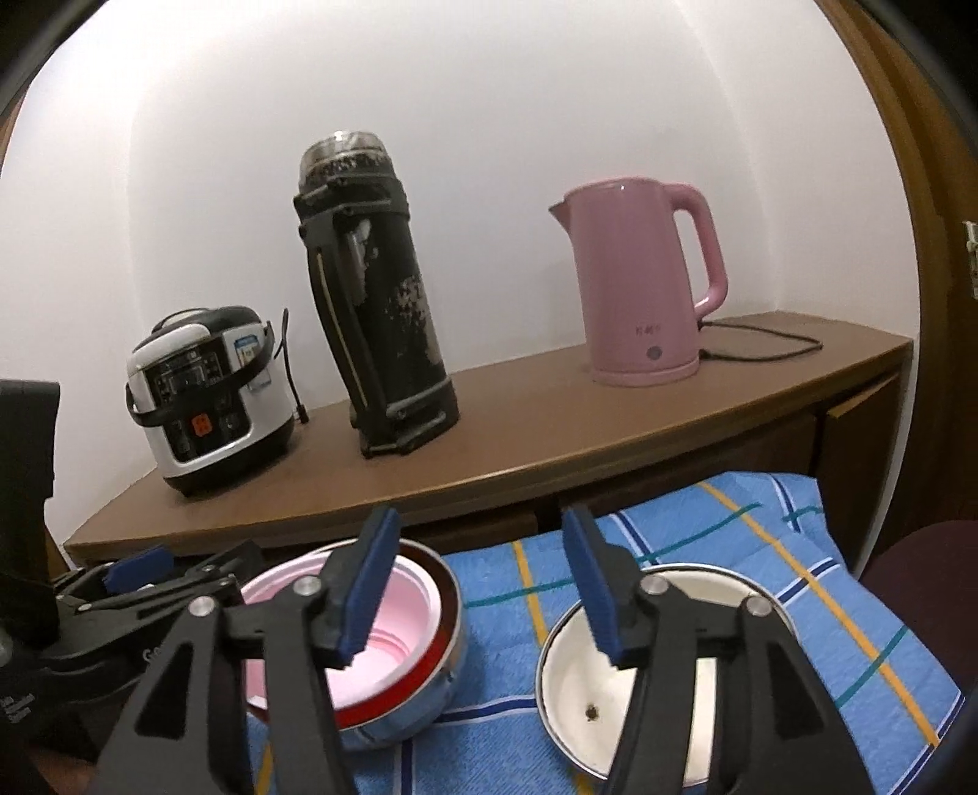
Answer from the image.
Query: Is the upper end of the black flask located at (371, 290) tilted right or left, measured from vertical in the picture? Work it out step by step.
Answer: Ends: upper (337, 132); lower (416, 449)
Result: Left
